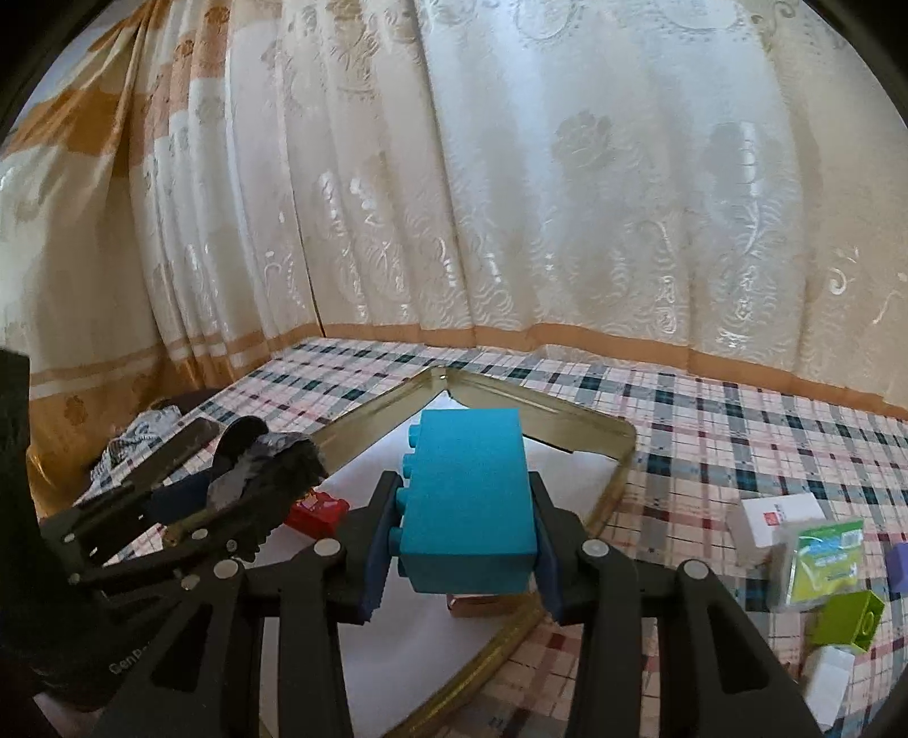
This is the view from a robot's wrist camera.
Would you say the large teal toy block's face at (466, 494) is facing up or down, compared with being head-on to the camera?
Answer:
Up.
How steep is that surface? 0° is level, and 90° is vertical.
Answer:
17 degrees.
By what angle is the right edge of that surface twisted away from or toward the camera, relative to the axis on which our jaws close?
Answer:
Toward by 3 degrees.
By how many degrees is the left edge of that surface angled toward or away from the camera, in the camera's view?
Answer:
Away by 1 degree.
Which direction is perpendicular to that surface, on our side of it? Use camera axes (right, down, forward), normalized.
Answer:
(-0.05, -0.73, -0.68)
